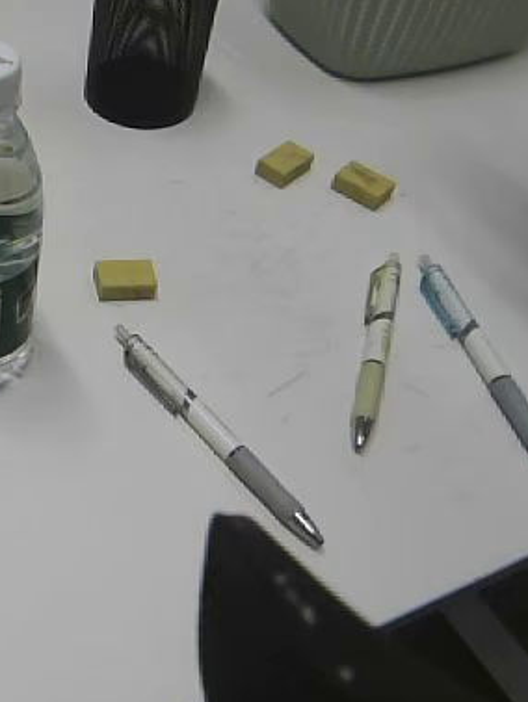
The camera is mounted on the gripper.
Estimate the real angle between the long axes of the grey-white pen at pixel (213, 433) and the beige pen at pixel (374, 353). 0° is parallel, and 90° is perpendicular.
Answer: 55 degrees
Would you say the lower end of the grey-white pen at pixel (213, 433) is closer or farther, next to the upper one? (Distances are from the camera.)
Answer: closer
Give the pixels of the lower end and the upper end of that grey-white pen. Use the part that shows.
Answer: (323, 544) and (112, 330)
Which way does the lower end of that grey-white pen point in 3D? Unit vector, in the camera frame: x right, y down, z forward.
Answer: (0.68, 0.63, -0.38)
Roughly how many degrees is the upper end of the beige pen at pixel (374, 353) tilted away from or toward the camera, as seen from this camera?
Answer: 48 degrees away
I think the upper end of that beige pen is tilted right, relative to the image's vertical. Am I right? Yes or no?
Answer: yes
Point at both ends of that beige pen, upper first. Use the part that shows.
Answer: (389, 252) and (359, 452)
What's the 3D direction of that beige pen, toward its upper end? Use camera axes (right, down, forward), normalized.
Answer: (0.17, -0.66, 0.73)
